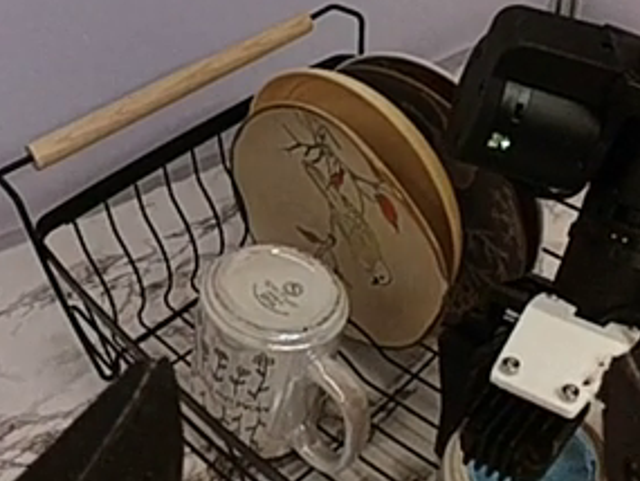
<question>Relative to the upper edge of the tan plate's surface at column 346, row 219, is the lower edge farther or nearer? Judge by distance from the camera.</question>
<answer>farther</answer>
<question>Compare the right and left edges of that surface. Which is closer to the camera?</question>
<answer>the right edge</answer>
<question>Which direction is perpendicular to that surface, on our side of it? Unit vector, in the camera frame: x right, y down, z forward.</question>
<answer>x=-0.70, y=0.51, z=-0.50</answer>
